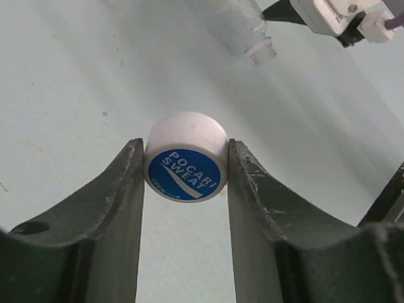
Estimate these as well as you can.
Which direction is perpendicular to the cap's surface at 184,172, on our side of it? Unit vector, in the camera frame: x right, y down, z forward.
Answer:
[-0.05, 0.64, -0.77]
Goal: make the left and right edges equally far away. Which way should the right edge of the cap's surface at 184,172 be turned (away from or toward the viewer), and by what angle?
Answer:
Turn it 7° away from the viewer
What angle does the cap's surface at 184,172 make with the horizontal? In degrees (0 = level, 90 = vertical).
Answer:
65°
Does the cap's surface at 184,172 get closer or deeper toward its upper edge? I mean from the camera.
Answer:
Closer
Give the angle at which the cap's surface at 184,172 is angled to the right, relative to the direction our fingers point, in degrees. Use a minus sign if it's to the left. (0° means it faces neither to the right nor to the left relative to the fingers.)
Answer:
-4
